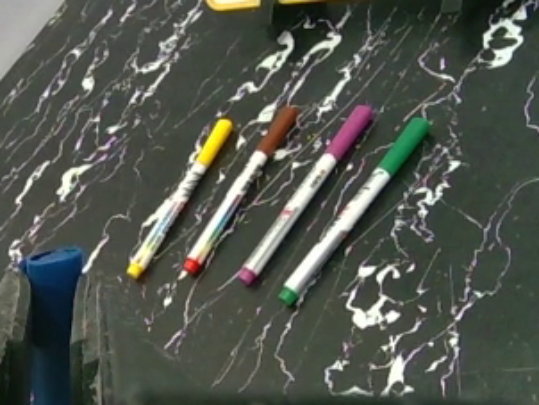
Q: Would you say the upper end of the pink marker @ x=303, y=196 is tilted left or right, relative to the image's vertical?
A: Right
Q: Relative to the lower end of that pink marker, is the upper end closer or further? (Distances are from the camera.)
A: Further
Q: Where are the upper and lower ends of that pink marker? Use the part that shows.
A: x=367, y=106 and x=242, y=282
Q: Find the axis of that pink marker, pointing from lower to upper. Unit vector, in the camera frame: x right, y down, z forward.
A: (0.54, -0.77, 0.33)
